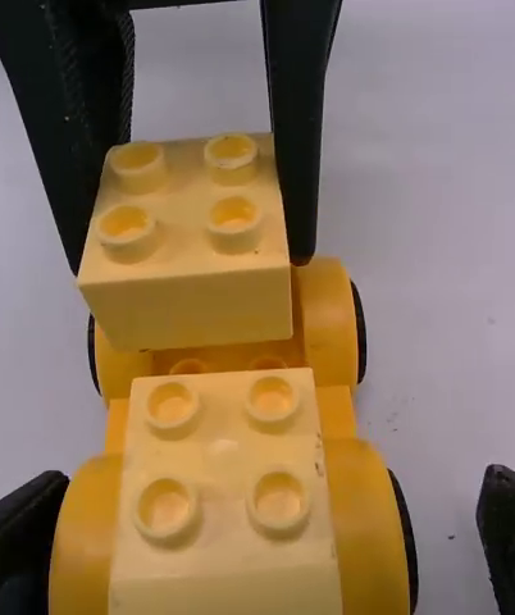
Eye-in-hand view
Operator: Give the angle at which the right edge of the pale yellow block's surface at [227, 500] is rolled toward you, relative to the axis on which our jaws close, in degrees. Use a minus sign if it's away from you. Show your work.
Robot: Normal (right, down, forward): [0.02, -0.60, -0.80]
Line between the fingertips: [1.00, -0.01, -0.04]
Result: -3
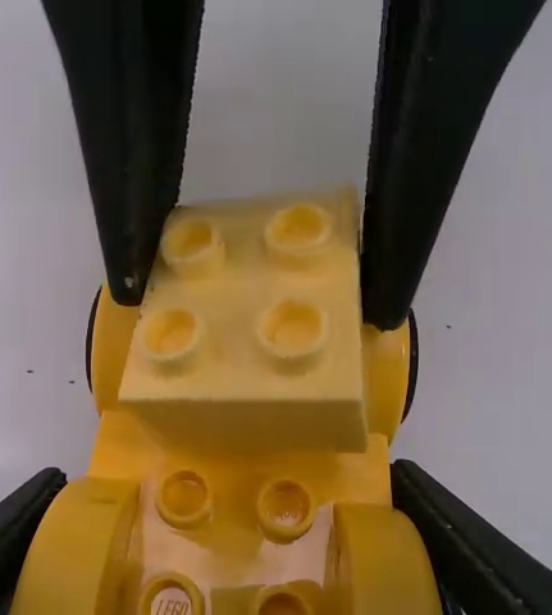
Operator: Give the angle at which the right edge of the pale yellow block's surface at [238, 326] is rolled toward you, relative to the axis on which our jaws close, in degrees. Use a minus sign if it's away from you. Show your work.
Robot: Normal (right, down, forward): [-0.05, -0.47, -0.88]
Line between the fingertips: [0.99, -0.01, 0.10]
Result: 8
